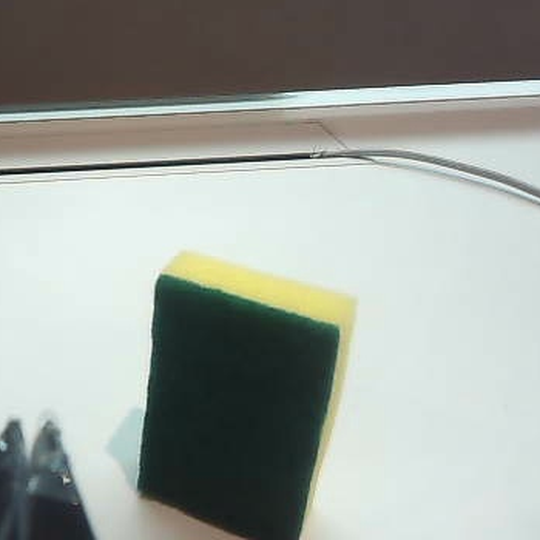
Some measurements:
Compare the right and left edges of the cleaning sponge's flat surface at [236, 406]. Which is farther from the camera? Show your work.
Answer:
Normal (right, down, forward): x=-0.26, y=0.38, z=-0.89
Result: Left
